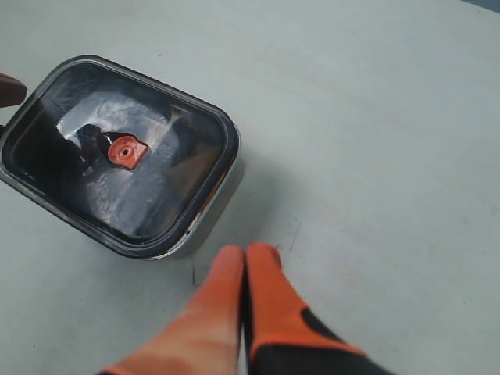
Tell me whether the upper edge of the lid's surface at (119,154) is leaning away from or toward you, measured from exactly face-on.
away
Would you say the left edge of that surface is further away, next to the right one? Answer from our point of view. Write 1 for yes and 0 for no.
1
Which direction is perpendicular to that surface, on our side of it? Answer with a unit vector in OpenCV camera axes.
x=-0.17, y=-0.34, z=-0.93
